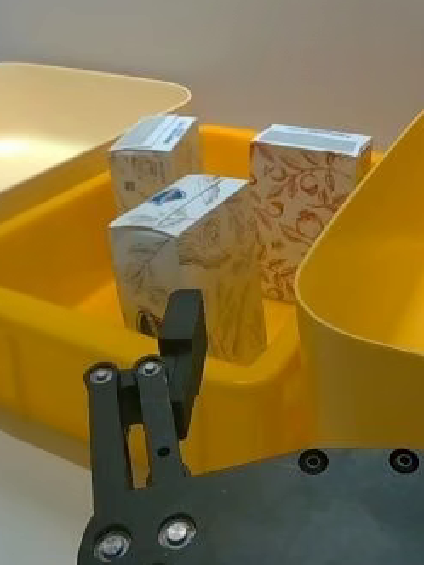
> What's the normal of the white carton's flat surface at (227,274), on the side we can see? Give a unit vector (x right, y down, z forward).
x=0.85, y=0.16, z=-0.50
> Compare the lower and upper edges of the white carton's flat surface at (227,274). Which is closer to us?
upper
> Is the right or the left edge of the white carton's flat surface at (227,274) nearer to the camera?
left
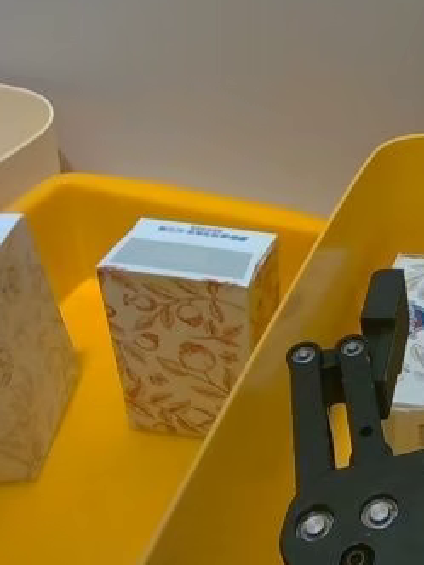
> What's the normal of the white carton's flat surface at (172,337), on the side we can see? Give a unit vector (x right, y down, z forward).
x=-0.36, y=0.62, z=-0.70
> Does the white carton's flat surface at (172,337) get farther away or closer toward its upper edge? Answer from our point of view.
closer
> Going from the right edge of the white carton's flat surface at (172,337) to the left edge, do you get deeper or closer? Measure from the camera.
deeper
